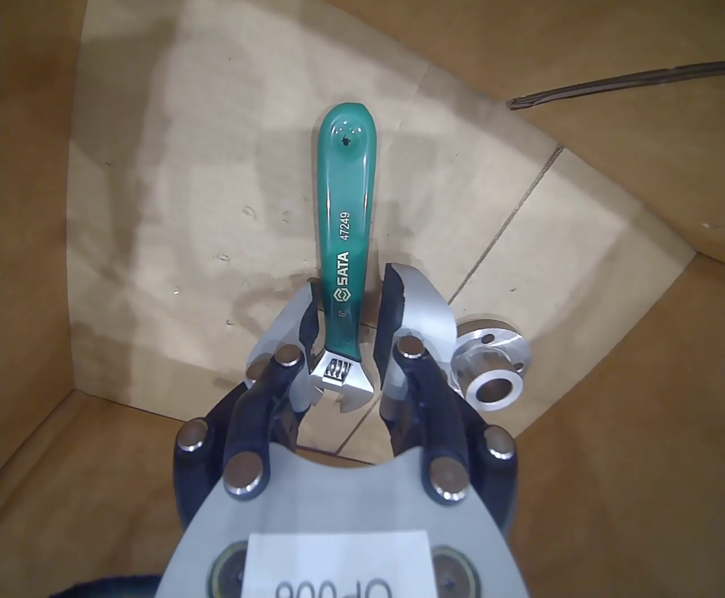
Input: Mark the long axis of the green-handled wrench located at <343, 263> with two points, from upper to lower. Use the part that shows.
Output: <349, 103> and <337, 411>
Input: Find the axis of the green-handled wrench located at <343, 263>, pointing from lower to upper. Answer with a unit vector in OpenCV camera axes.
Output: (0.07, -0.86, -0.51)
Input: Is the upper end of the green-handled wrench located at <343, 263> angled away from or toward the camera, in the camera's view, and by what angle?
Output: 31° toward the camera
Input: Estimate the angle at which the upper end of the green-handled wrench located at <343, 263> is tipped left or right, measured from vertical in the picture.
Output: 2° right
